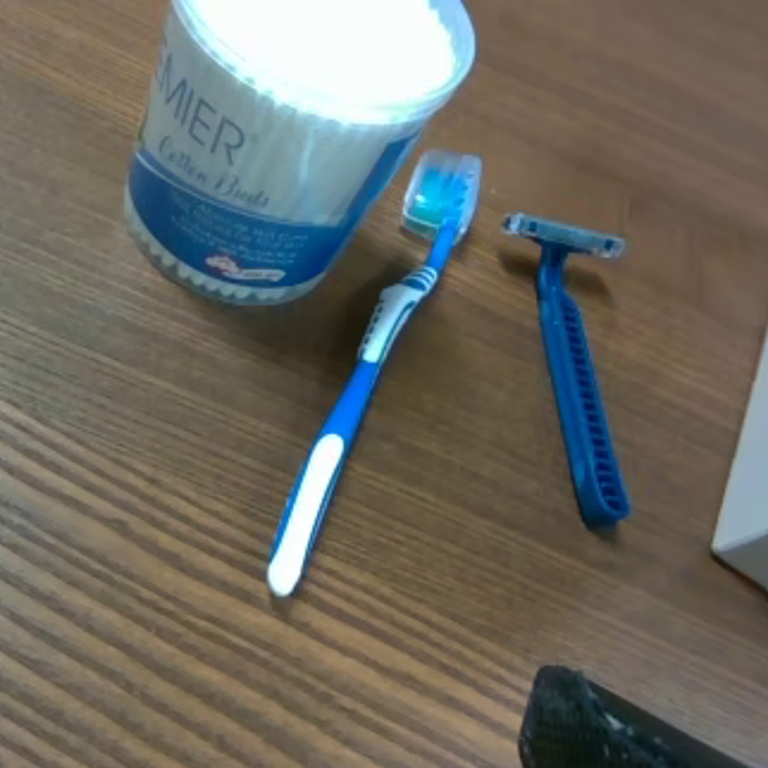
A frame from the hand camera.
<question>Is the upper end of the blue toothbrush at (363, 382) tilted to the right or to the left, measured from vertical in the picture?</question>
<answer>to the right</answer>
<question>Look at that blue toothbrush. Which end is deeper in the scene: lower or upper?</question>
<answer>the upper end</answer>
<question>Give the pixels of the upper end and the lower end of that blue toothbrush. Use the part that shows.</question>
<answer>(468, 154) and (266, 591)</answer>
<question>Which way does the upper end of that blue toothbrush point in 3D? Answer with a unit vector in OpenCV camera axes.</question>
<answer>x=0.29, y=-0.69, z=0.66</answer>
